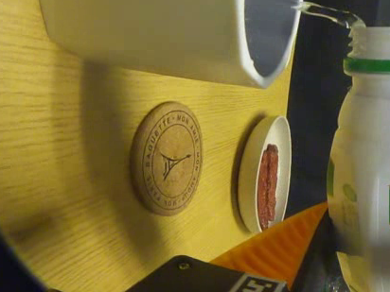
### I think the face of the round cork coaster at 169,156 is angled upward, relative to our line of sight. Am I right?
Nope

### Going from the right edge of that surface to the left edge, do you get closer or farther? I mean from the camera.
Closer

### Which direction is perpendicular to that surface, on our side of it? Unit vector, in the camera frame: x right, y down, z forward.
[0.86, 0.09, -0.50]

